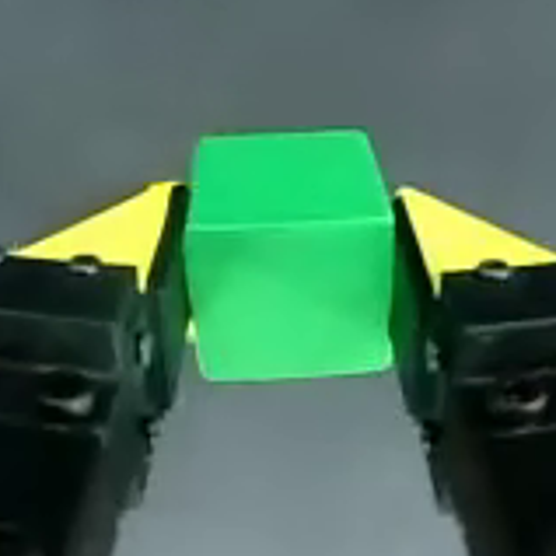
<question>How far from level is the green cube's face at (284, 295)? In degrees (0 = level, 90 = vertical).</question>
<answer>6 degrees</answer>
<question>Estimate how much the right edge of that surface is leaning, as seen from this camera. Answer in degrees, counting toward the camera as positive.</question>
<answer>1</answer>
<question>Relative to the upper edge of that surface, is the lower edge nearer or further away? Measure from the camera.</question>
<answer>further away</answer>
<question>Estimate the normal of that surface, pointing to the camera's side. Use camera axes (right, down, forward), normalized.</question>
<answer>x=-0.02, y=0.62, z=-0.78</answer>
